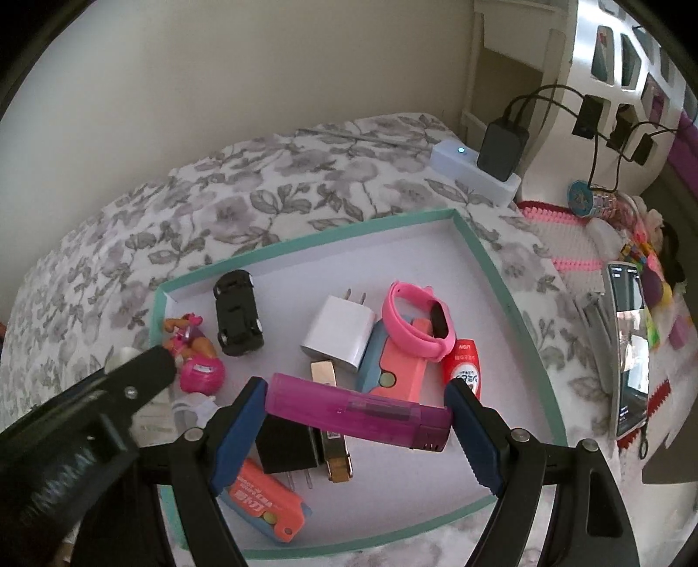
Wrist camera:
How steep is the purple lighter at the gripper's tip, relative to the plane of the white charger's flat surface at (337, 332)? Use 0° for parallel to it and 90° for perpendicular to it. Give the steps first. Ends: right (449, 433); left (267, 389)
Axis, left to right (right, down, forward): [0.96, 0.16, -0.23]
Other normal: [-0.02, -0.53, -0.85]
Result: 5°
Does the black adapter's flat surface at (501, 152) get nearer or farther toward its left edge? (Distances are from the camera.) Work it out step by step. Normal (right, down, forward): [-0.66, 0.68, -0.32]
Result: farther
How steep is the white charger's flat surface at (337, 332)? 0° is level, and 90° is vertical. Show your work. Normal (right, down, forward): [-0.02, -0.53, -0.85]
Up: [-0.06, -0.53, -0.84]
Result: 2°
